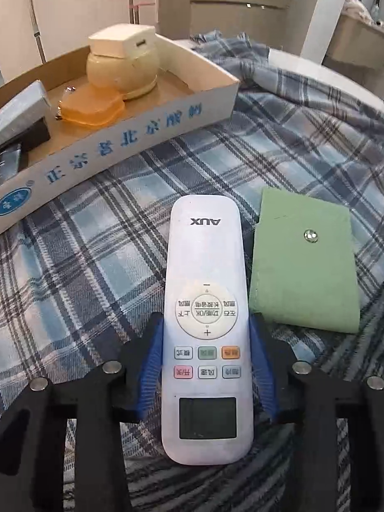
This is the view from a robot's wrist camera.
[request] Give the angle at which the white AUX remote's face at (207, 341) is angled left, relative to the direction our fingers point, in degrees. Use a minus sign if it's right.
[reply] -2
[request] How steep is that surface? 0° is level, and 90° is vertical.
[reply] 6°
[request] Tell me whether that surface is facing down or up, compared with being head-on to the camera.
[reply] up
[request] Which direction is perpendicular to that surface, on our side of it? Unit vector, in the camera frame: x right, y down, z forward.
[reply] (-0.02, -0.48, -0.88)
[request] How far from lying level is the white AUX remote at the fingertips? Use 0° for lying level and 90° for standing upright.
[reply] 5°
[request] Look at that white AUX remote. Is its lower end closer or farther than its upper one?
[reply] closer
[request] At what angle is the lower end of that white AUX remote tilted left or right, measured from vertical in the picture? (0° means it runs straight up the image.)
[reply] right by 2°
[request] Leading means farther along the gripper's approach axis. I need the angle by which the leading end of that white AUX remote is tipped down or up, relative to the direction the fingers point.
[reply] up by 45°
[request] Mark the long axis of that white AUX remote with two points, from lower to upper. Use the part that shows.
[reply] (210, 464) and (202, 195)
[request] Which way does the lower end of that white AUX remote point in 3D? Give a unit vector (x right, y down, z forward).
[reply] (0.00, 0.87, -0.48)
